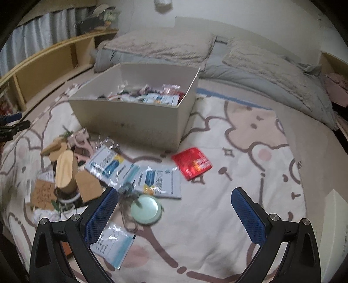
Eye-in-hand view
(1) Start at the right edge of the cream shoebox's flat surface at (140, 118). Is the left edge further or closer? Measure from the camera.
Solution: further
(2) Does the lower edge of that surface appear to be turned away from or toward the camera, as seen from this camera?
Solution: away
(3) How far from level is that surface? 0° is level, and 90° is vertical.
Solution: 87 degrees
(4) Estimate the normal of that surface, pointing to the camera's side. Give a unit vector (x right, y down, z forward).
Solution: x=-0.27, y=0.71, z=-0.65
